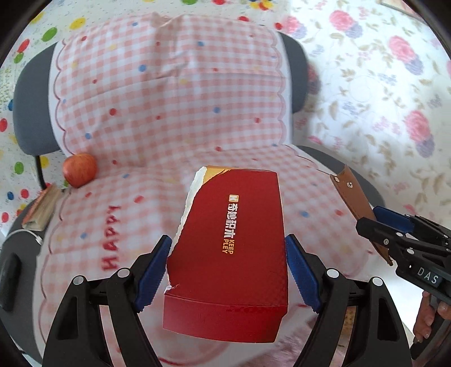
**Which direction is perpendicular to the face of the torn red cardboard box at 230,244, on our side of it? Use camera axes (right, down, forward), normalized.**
(0.00, -0.74, -0.67)

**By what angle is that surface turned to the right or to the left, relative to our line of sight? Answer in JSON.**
{"direction": "right", "degrees": 2}

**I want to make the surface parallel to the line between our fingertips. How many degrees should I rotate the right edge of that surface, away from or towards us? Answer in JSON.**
{"turn": "none", "degrees": 0}

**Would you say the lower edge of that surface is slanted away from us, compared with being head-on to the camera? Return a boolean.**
false

